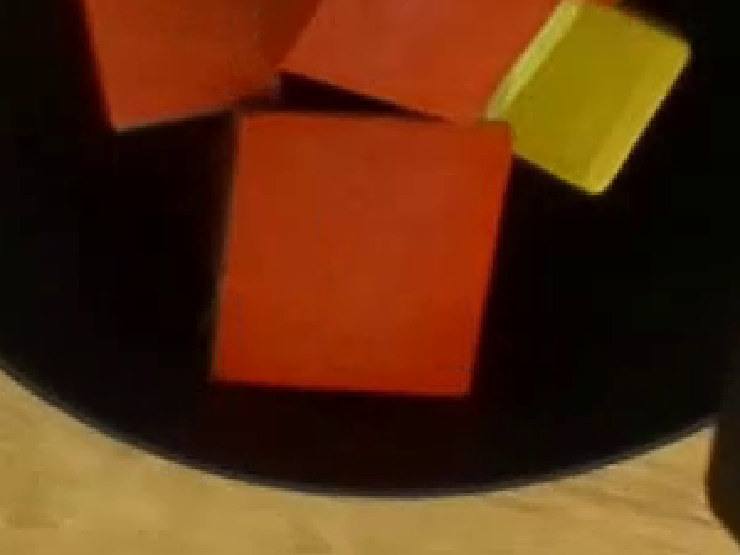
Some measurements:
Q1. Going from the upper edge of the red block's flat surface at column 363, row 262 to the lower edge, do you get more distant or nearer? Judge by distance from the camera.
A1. More distant

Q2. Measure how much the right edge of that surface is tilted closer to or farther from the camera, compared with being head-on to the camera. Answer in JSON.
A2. {"direction": "farther", "degrees": 11}

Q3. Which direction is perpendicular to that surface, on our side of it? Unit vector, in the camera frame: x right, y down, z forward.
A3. (0.18, 0.32, -0.93)

